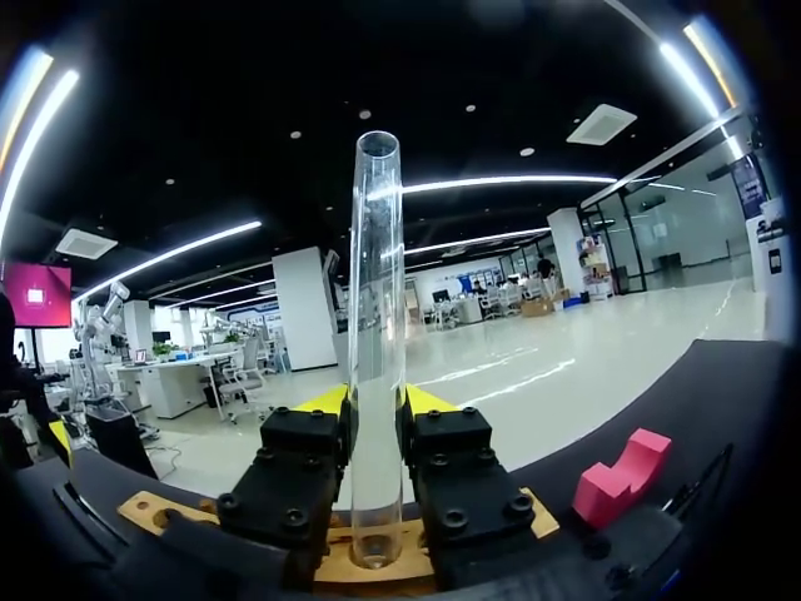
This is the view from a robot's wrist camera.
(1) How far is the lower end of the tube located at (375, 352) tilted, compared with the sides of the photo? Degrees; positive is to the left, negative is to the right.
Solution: 1
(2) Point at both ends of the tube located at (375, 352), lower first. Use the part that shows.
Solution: (375, 567) and (379, 132)
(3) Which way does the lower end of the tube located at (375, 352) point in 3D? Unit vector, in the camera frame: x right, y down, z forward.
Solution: x=0.00, y=0.99, z=-0.14
